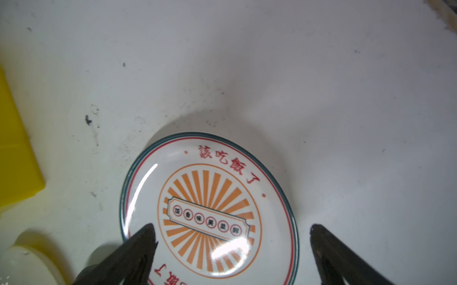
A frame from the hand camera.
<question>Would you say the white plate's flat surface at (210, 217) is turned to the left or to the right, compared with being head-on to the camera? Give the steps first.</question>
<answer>Normal (right, down, forward): x=-0.28, y=0.11, z=-0.95
Result: left</answer>
